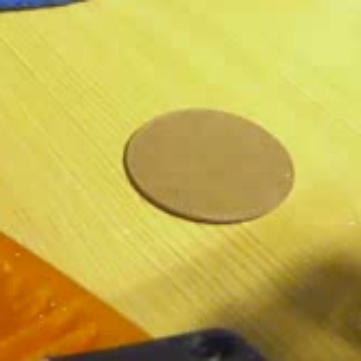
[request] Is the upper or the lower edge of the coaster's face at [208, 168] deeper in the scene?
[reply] upper
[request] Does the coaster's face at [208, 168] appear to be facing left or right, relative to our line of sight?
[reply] right
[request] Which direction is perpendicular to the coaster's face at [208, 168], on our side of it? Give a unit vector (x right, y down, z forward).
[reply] [0.30, -0.67, -0.67]
